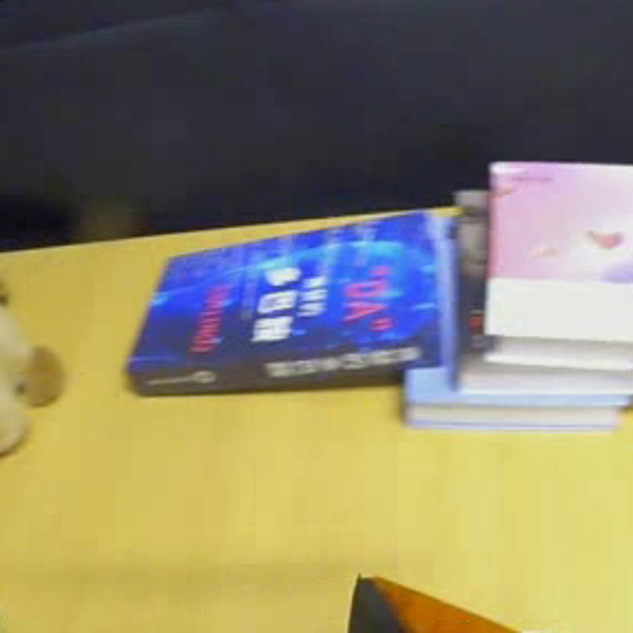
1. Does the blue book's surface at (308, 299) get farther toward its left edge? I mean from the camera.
Yes.
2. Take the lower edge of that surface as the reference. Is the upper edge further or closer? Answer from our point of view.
Further.
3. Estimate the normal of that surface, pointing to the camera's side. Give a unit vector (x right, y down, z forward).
[-0.28, -0.72, -0.63]
